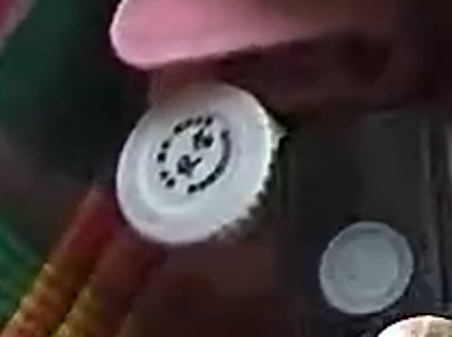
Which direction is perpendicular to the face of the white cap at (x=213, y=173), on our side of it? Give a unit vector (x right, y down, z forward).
(-0.47, -0.46, -0.76)
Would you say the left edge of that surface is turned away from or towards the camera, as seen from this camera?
away from the camera
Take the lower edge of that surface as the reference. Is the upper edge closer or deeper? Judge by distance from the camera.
deeper
